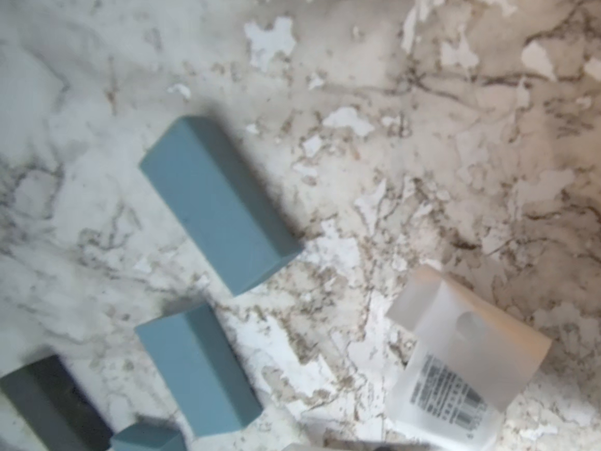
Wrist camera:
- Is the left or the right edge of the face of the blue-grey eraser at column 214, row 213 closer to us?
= Right
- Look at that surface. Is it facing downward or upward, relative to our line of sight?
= Down
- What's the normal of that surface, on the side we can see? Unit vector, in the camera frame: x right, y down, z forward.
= x=-0.62, y=0.22, z=-0.76
